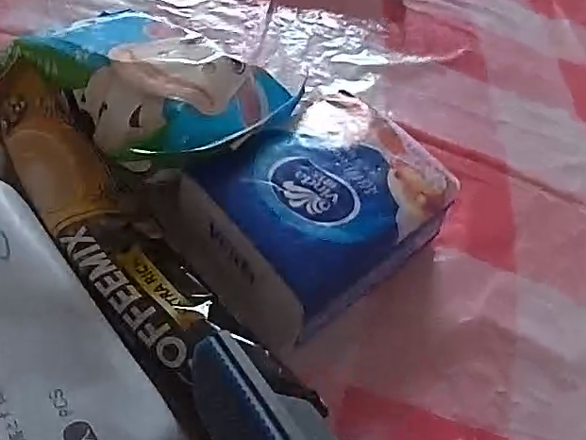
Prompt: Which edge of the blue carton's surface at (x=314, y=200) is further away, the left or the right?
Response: the right edge

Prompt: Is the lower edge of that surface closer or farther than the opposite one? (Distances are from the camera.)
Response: closer

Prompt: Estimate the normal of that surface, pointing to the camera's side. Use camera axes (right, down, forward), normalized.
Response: x=0.23, y=-0.61, z=-0.76

